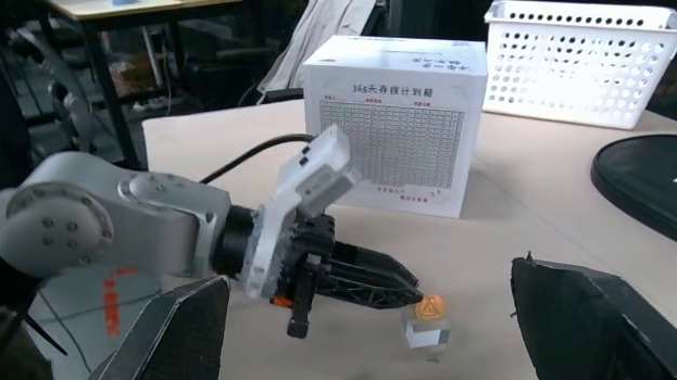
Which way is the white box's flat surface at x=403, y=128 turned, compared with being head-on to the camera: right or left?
left
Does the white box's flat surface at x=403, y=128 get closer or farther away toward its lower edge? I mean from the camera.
farther away
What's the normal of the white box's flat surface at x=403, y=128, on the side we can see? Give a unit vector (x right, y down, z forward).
[-0.30, 0.37, -0.88]
